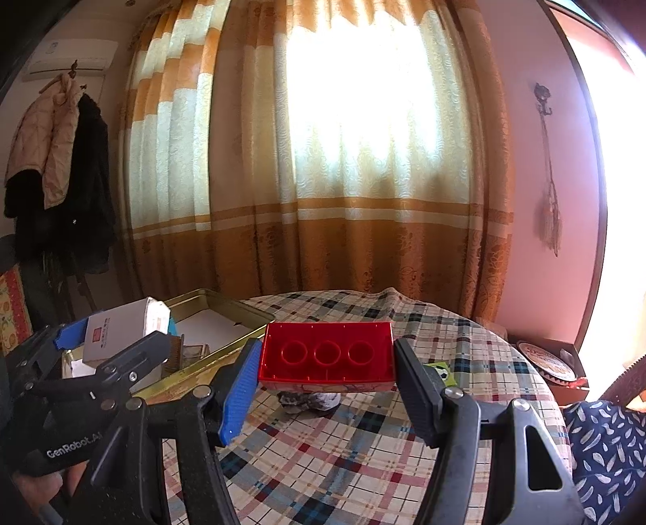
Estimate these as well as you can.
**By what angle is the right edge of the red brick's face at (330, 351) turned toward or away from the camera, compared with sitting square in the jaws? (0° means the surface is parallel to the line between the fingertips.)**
Toward by 4 deg

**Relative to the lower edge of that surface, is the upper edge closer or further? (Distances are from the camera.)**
Further

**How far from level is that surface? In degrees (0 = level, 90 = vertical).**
35 deg

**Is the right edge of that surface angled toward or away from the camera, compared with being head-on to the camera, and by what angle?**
Toward by 3 deg

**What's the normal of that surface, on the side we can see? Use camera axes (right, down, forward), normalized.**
x=-0.08, y=-0.64, z=-0.77

